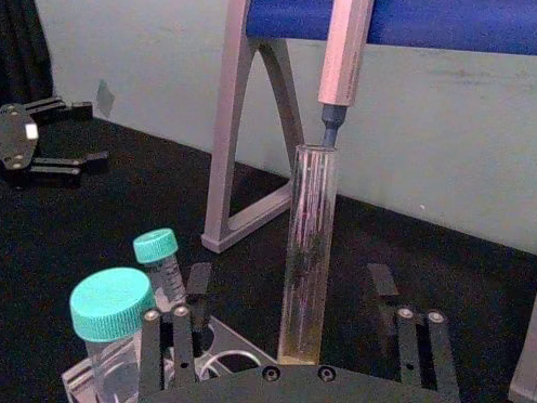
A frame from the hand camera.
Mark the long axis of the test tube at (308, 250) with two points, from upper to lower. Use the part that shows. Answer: (318, 146) and (298, 365)
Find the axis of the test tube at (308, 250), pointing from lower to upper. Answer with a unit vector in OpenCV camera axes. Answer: (0.07, -0.96, -0.28)
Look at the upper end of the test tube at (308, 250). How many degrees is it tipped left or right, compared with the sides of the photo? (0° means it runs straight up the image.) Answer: 5 degrees right
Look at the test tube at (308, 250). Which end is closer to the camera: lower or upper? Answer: the upper end
